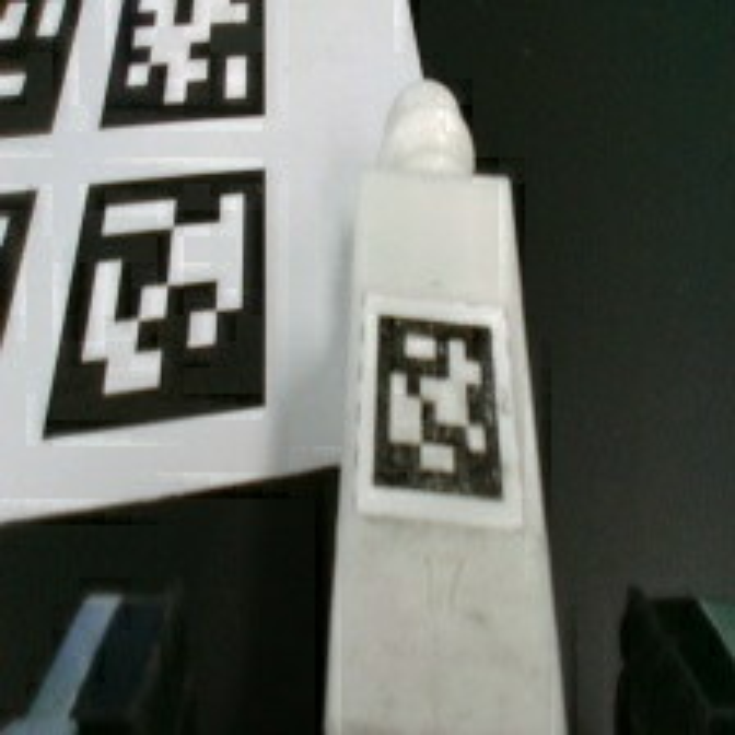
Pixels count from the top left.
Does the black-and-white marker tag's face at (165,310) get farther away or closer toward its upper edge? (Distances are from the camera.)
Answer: farther away
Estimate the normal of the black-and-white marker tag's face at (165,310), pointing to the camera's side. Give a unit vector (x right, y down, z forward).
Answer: [0.03, -0.63, -0.77]
